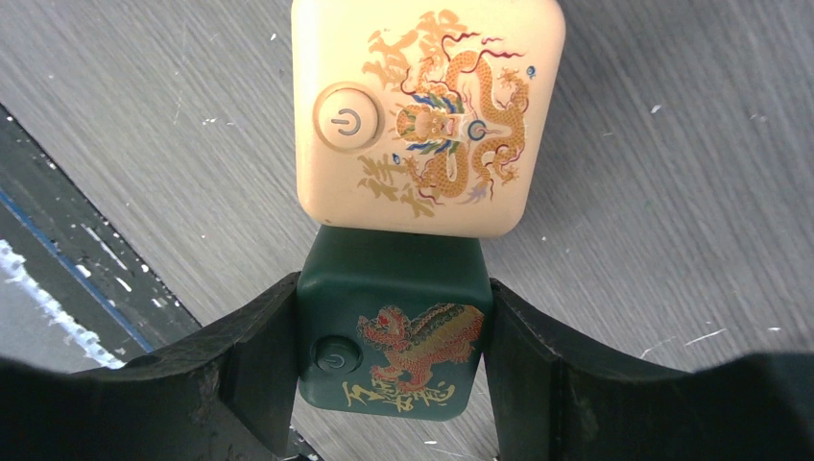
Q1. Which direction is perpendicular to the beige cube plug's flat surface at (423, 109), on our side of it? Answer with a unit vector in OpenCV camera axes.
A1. [0.01, 0.43, -0.90]

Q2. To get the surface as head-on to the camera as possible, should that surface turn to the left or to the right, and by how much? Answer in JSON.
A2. {"turn": "left", "degrees": 3}

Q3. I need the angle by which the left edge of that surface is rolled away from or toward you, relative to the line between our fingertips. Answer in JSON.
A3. {"direction": "none", "degrees": 0}

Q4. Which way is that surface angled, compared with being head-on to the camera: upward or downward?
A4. down

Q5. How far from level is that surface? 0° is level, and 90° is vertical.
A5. 15 degrees

